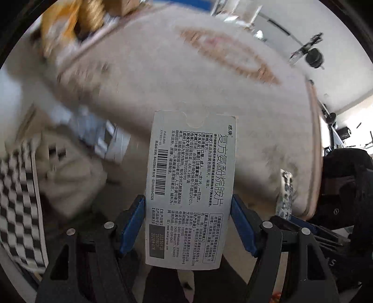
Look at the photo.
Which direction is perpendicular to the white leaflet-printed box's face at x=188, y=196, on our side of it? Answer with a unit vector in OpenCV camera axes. (-0.04, -0.11, -0.99)
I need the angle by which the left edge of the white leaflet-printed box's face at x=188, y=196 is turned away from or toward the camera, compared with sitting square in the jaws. 3° away
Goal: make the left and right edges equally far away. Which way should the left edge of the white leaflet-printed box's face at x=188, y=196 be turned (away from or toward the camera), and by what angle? turn it 2° toward the camera
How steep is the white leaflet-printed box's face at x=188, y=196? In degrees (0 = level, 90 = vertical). 16°
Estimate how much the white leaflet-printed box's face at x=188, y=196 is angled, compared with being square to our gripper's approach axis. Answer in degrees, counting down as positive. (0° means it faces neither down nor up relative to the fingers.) -19
